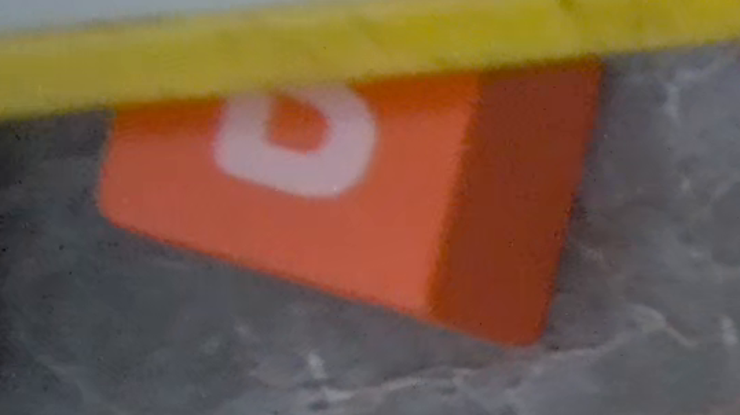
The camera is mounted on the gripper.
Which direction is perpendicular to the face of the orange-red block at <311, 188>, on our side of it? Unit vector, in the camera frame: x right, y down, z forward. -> [-0.63, -0.25, -0.74]
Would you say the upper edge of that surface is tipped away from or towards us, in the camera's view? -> away
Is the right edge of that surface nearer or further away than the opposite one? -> nearer
